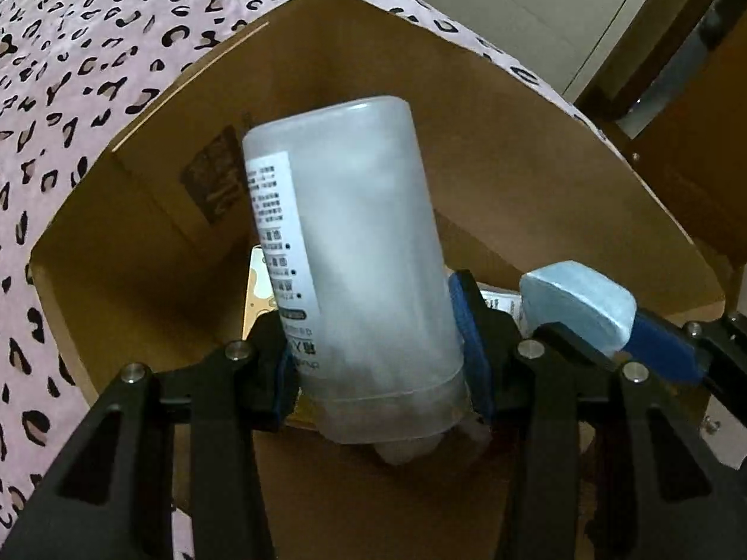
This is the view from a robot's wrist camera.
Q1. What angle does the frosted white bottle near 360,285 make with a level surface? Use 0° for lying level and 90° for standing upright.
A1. 31 degrees.

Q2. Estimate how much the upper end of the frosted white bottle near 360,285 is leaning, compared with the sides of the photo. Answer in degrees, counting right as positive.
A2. -13

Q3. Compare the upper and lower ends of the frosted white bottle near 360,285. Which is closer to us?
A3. The upper end.

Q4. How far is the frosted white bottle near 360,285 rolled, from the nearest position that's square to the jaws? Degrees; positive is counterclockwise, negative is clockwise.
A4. 12

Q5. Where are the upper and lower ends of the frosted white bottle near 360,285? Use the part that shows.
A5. 323,106 and 403,459

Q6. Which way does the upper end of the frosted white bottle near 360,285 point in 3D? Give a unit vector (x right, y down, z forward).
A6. x=-0.20, y=-0.94, z=-0.30

